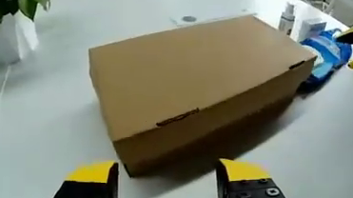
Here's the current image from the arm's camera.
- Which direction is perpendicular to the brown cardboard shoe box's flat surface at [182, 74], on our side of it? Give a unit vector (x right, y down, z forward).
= [0.00, -0.70, -0.72]
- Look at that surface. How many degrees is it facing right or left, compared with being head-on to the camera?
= 2 degrees right
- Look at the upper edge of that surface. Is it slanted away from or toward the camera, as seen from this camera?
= Away from the camera
